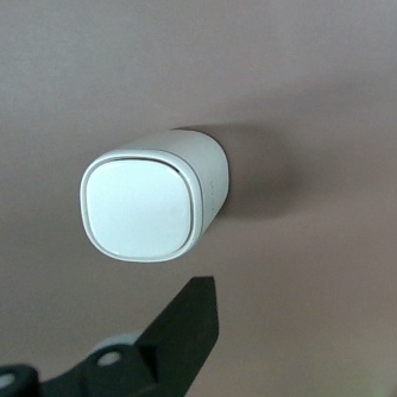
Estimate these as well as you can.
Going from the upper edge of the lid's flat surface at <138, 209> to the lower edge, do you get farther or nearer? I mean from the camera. farther
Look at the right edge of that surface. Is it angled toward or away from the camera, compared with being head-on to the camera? toward the camera
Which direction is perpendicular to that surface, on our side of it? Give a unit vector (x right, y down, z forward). [-0.34, 0.36, -0.87]
